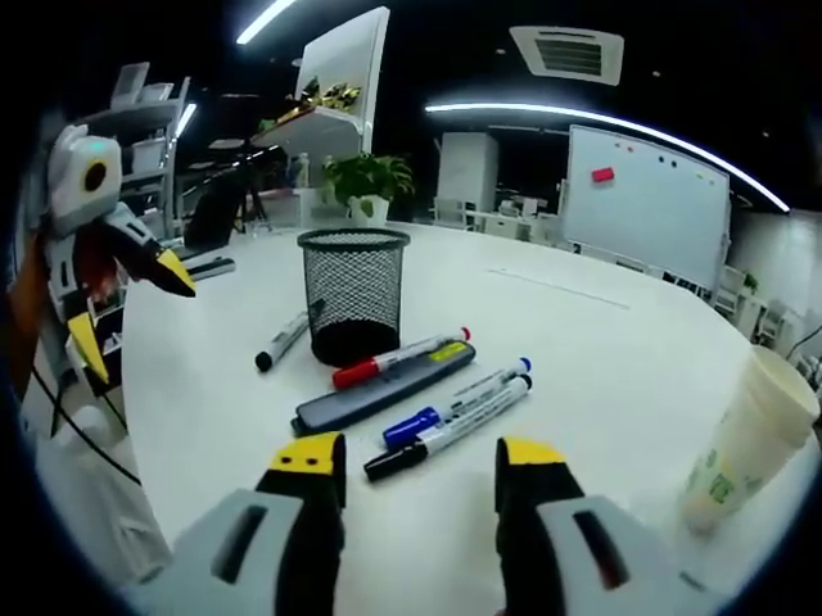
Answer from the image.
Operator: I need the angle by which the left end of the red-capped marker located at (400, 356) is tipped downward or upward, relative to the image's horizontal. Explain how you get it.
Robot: Ends: left (333, 381); right (468, 329)
Result: 21 degrees down
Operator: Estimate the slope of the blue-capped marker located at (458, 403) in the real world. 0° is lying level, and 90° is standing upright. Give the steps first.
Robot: Ends: left (383, 440); right (529, 360)
Axis, right to left (right, down, forward): [-0.82, 0.20, -0.53]
Up: [0.05, -0.92, -0.39]
Result: 1 degree
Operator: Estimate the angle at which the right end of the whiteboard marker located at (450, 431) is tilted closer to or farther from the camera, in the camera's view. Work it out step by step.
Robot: Ends: right (531, 380); left (365, 474)
Axis, left to right (right, down, forward): [0.82, -0.17, 0.55]
Result: 36 degrees farther
